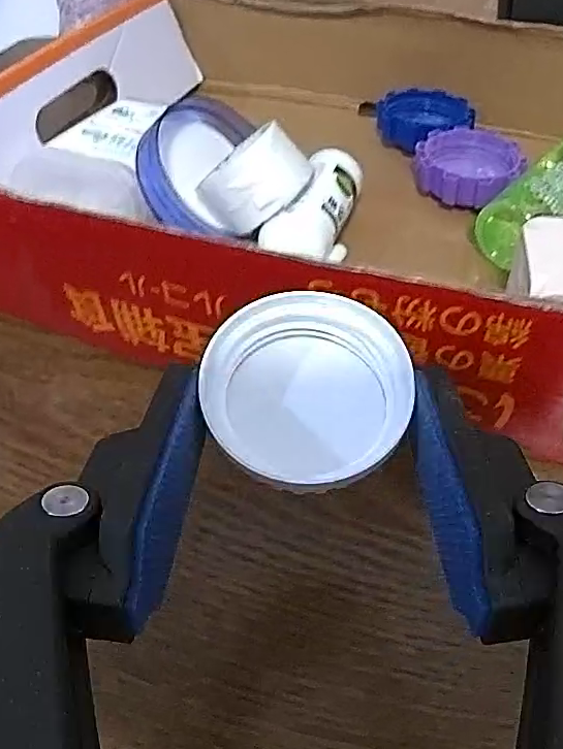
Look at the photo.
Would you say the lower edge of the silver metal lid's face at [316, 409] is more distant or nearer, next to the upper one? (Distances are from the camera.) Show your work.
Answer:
Normal (right, down, forward): [-0.02, -0.46, -0.89]
Result: Nearer
